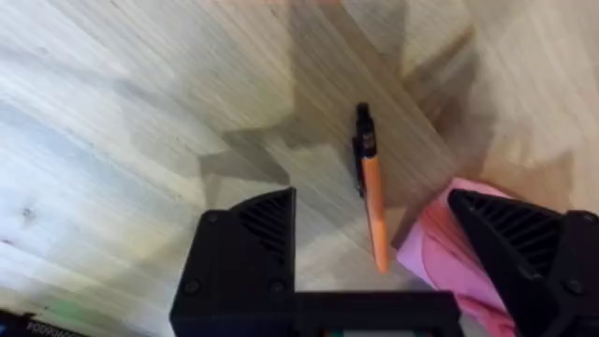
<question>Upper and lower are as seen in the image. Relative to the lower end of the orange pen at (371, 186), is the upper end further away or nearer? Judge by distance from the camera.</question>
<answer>Nearer</answer>
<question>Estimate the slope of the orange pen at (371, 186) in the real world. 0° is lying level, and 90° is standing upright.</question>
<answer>1°</answer>
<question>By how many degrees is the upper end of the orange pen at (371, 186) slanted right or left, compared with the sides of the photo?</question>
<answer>Left by 8°</answer>
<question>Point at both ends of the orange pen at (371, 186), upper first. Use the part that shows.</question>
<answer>(359, 103) and (384, 272)</answer>
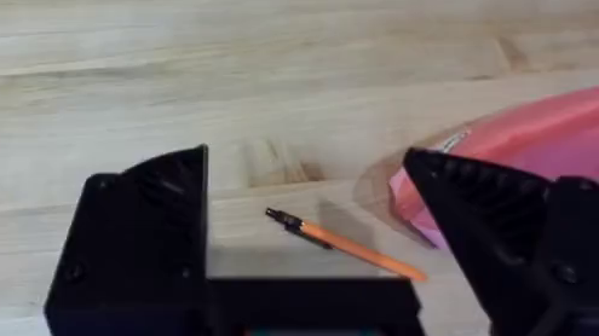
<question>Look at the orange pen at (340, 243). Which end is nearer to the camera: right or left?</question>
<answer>The left end</answer>
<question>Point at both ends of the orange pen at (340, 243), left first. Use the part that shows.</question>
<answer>(265, 213) and (426, 278)</answer>
